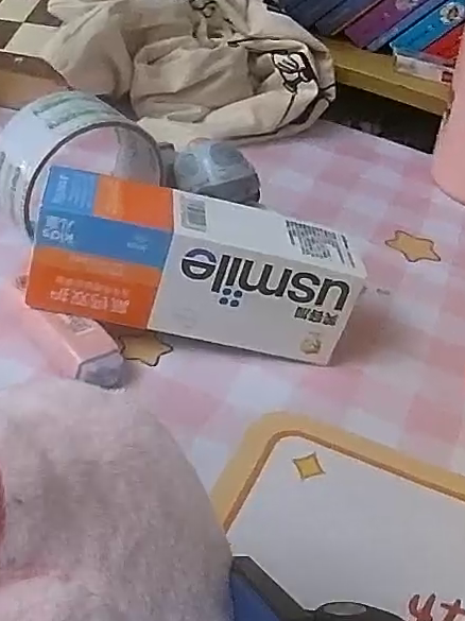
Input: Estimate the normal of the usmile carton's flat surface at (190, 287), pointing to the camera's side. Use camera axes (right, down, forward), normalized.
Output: x=0.07, y=0.57, z=-0.82
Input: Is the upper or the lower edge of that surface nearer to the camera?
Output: Upper.
